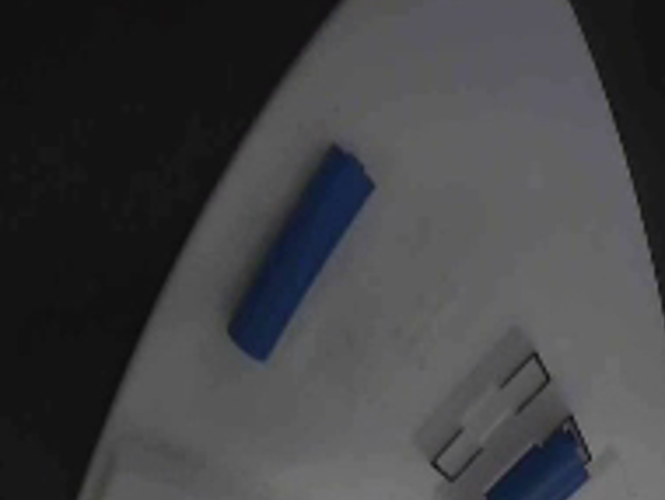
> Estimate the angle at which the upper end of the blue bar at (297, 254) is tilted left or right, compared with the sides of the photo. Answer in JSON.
{"direction": "right", "degrees": 32}
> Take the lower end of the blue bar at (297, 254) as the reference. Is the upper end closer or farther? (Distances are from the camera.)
Closer
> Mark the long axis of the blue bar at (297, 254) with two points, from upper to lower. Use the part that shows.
(357, 161) and (242, 348)
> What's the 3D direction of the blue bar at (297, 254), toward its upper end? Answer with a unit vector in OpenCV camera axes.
(0.61, -0.78, -0.10)
